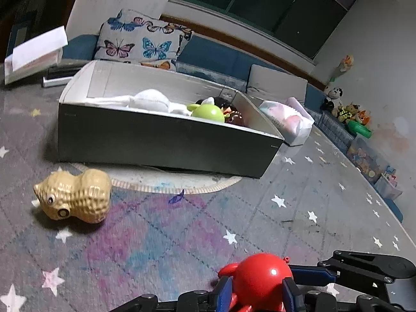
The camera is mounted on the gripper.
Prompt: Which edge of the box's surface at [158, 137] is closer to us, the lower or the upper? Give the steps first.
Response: Normal (right, down, forward): x=0.25, y=0.62, z=-0.74
Result: upper

